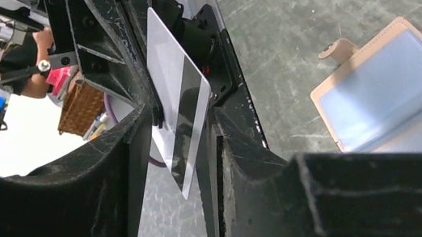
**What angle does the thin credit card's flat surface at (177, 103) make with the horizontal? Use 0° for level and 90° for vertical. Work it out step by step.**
Normal (right, down, forward): (-0.84, 0.31, -0.45)
Up: (-0.77, -0.26, -0.59)
Result: 34 degrees.

